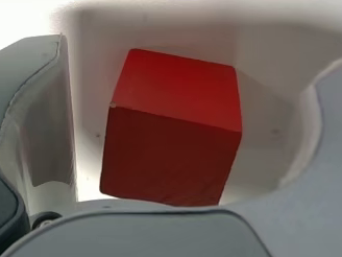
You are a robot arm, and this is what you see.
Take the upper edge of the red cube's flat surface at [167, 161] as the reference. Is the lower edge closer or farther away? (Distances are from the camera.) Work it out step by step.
Normal (right, down, forward): [-0.07, 0.59, -0.80]
Result: farther away
